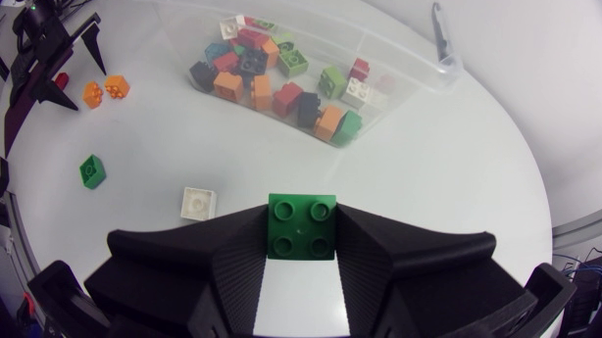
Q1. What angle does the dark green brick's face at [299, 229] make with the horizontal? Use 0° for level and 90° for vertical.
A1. 17°.

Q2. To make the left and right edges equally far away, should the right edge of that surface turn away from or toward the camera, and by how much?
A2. Turn it away from the camera by 1°.

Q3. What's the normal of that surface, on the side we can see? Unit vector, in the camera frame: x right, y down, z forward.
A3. [-0.01, -0.07, -1.00]

